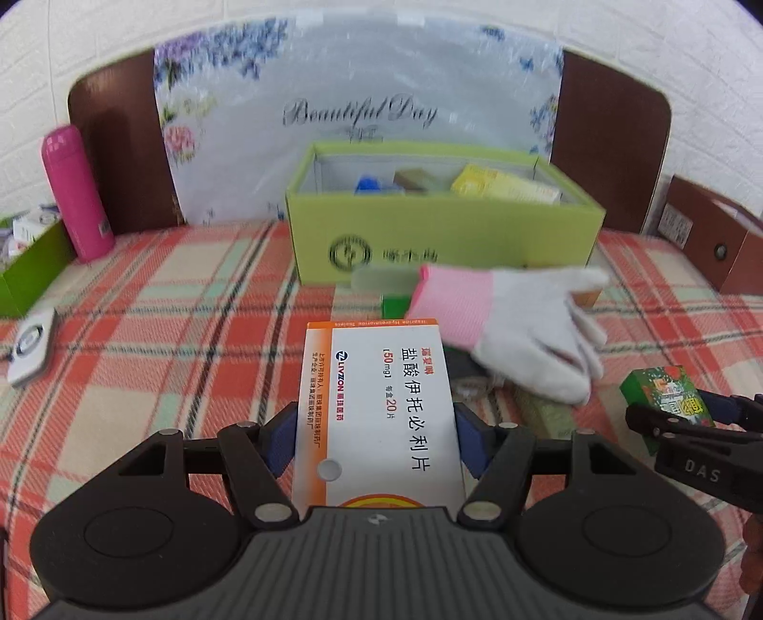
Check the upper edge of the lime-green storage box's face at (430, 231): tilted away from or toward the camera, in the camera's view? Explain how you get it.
Normal (right, down, forward): (0.04, 0.68, -0.74)
Result: Toward.
